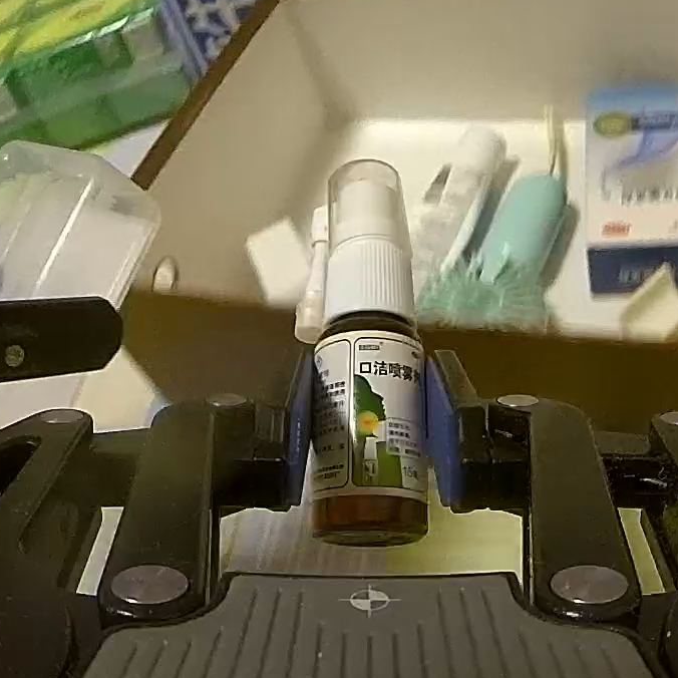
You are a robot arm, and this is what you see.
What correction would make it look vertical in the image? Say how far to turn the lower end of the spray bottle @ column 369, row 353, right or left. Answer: Turn it left by 1 degree
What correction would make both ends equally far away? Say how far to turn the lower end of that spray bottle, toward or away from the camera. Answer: Turn it away from the camera by 34 degrees
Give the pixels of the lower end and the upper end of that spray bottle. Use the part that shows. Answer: column 371, row 546 and column 367, row 159
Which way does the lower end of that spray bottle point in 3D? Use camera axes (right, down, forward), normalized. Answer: [-0.02, 0.84, -0.54]
